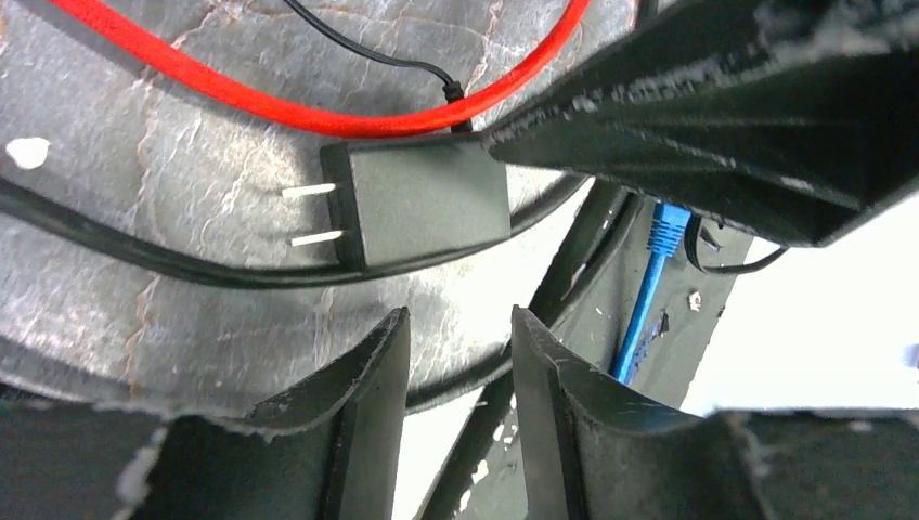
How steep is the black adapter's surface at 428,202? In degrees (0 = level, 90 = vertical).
2 degrees

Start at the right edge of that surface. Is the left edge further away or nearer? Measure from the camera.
nearer

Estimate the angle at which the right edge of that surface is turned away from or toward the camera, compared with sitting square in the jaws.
away from the camera by 32 degrees

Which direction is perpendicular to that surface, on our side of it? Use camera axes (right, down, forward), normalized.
(0.52, 0.11, -0.84)

